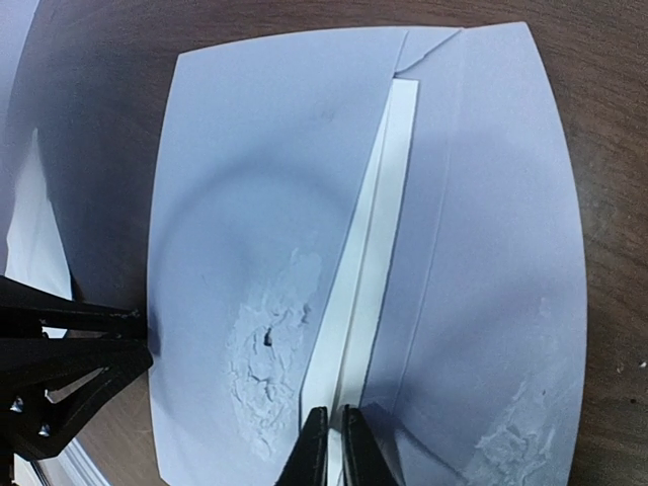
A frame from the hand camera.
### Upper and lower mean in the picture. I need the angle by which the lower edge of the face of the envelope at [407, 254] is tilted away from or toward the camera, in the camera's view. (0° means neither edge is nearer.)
Away from the camera by 4°.

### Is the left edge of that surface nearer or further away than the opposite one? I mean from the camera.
Further away.

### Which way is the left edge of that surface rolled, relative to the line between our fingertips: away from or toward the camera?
Away from the camera.

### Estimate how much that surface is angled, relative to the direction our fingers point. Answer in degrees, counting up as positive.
22

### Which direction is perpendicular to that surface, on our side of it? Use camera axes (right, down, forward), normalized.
x=-0.47, y=0.04, z=-0.88

